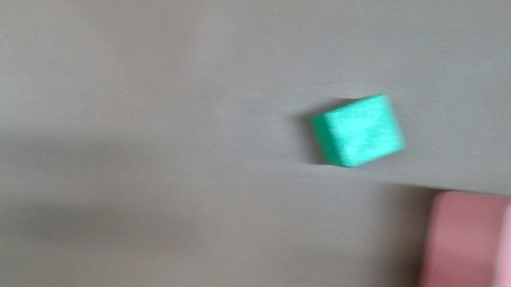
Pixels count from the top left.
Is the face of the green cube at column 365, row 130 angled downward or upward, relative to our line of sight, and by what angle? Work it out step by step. Normal (right, down, forward): x=0.16, y=-0.02, z=-0.99
Result: Up by 3°
